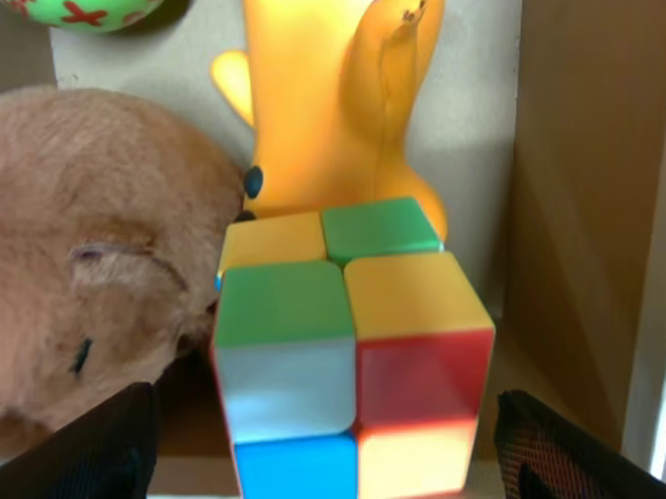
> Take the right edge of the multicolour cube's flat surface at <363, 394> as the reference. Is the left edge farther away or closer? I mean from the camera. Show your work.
Normal (right, down, forward): [0.07, 0.45, -0.89]
Result: Closer.
